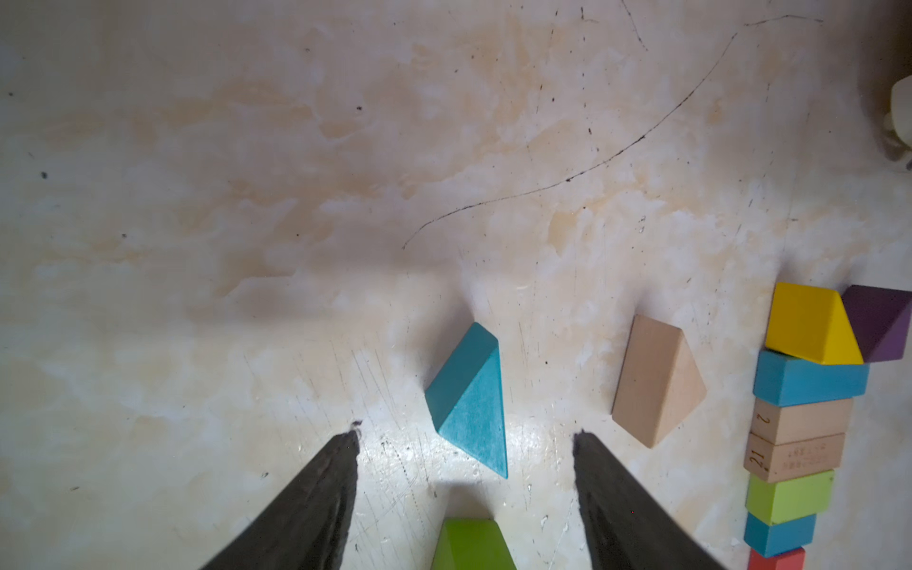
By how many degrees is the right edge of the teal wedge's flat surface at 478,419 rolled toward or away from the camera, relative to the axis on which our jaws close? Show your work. Normal (right, down, forward): [0.25, 0.14, -0.96]
Line between the fingertips: [1.00, 0.00, -0.01]
Result: Away by 15 degrees
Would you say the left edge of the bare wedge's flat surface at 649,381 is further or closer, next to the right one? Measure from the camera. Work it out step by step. Normal (right, down, forward): [-0.93, -0.18, -0.31]
Result: Further
